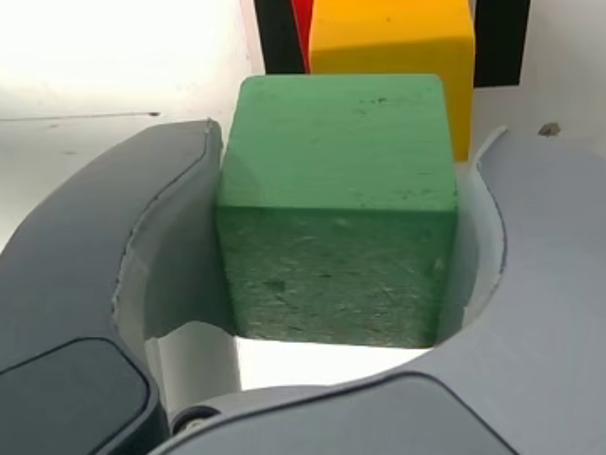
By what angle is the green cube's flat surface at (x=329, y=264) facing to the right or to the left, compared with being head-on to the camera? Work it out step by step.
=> Normal (right, down, forward): [-0.09, 0.67, -0.74]
Result: left by 5 degrees
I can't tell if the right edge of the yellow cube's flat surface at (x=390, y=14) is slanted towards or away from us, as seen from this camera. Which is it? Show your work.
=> Normal (right, down, forward): [-0.14, -0.65, -0.75]
Result: towards
